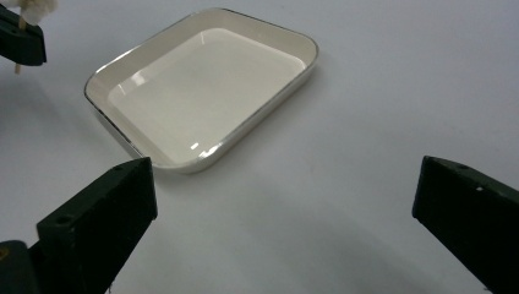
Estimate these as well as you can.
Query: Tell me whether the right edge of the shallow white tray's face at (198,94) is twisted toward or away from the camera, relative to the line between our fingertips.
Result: Toward the camera.
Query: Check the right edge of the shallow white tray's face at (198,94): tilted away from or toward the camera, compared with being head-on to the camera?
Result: Toward the camera.
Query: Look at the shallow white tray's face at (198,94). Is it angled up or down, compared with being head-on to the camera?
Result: Up.
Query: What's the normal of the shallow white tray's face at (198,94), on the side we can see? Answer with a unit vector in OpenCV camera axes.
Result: (-0.15, -0.60, -0.78)
